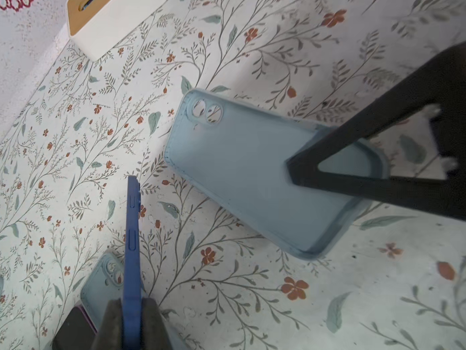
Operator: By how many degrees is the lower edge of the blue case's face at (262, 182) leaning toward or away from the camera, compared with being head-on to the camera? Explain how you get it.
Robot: Normal (right, down, forward): x=-0.47, y=0.07, z=-0.88
Result: 6° away.
